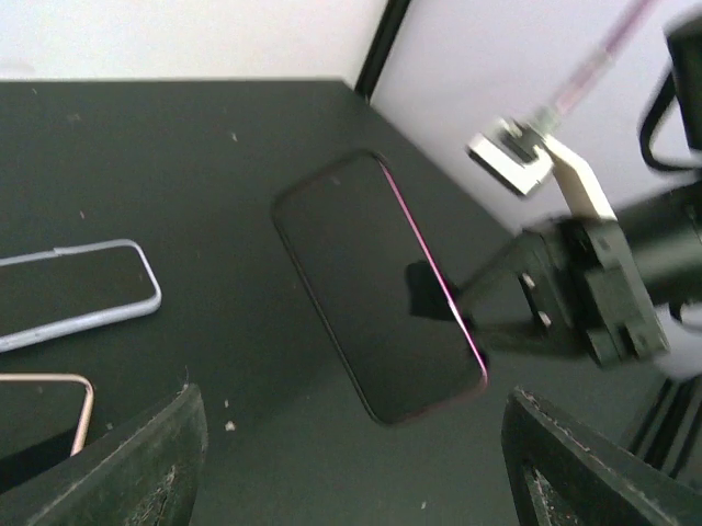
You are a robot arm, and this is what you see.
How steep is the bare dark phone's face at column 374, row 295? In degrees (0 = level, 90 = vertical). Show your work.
Normal (right, down, forward): (-0.23, 0.12, -0.97)
Up: (0.34, -0.66, -0.67)
Result: 60 deg
